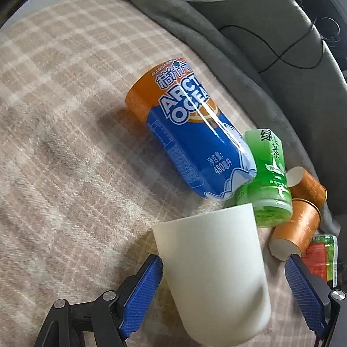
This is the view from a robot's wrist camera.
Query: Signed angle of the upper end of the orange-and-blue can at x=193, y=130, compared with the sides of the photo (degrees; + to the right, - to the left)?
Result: -36
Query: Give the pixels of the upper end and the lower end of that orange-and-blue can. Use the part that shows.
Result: x=148, y=70 and x=236, y=193
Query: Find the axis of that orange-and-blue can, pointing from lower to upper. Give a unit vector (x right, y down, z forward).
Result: x=-0.61, y=-0.79, z=-0.09
